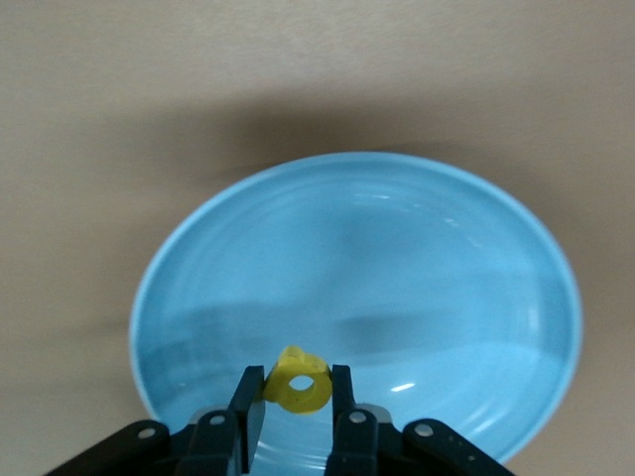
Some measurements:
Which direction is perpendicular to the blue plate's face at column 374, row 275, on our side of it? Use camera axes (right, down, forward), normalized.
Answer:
x=0.00, y=0.38, z=-0.92
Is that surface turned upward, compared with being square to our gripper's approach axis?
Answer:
No
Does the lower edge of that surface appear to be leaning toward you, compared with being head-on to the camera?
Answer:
No
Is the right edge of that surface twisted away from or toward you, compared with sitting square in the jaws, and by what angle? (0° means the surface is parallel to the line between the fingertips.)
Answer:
0 degrees
